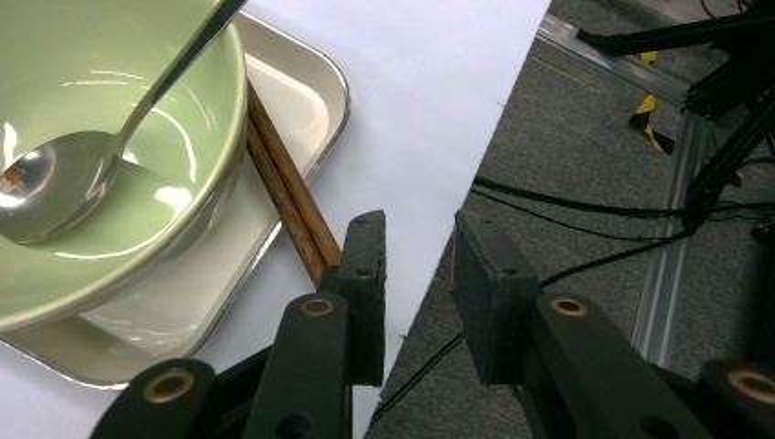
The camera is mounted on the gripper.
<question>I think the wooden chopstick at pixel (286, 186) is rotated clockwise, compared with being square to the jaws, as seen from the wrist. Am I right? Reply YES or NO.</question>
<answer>NO</answer>
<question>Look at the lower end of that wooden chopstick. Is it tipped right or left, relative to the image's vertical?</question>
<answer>right</answer>
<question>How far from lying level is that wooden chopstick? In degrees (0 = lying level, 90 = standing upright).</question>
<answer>3°</answer>
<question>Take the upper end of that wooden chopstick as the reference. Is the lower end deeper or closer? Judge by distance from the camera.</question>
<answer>closer</answer>
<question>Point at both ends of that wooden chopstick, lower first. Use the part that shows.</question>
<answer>(331, 277) and (237, 87)</answer>
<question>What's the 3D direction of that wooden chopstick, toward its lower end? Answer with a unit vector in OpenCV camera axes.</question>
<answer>(0.47, 0.85, -0.23)</answer>
